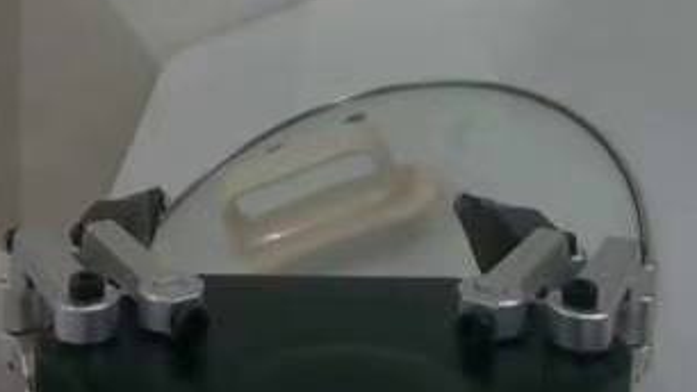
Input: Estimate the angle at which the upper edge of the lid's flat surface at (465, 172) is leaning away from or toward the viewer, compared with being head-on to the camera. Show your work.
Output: Normal (right, down, forward): x=-0.32, y=-0.72, z=-0.61
Result: Away from the viewer by 50 degrees.
